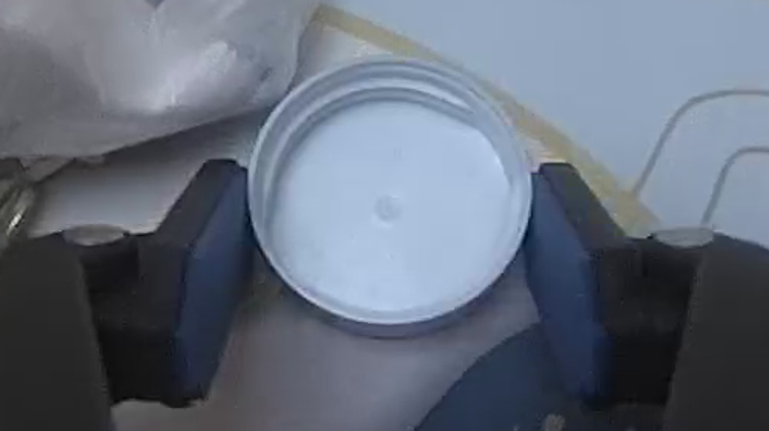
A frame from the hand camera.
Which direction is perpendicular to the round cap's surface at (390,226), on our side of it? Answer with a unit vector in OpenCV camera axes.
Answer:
x=-0.04, y=0.33, z=-0.94
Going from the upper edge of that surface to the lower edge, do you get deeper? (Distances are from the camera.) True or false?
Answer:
True
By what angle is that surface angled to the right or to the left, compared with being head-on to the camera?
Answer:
To the left by 2 degrees
